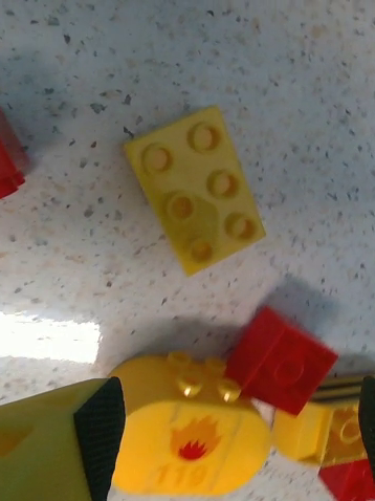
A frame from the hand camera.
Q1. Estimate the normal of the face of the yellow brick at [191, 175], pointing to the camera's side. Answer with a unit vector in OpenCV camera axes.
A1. (0.24, 0.24, -0.94)

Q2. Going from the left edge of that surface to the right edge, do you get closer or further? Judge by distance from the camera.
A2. further

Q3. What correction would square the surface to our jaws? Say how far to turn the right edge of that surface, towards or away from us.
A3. turn it towards us by 22°

